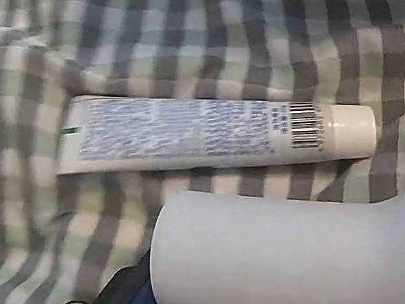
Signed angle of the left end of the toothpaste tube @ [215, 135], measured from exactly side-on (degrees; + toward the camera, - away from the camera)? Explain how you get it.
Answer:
Ends: left [55, 134]; right [377, 133]
Axis, right to left (right, down, forward): [-0.99, 0.01, 0.15]
Result: -8
